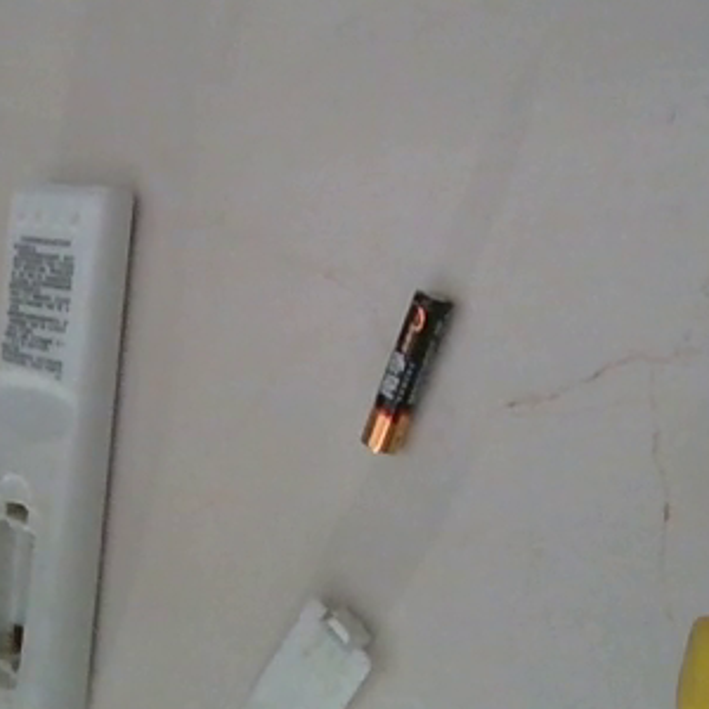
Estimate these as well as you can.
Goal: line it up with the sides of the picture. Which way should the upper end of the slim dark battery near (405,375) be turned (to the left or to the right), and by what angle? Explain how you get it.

Ends: upper (433,296); lower (378,453)
Result: turn it left by 19°

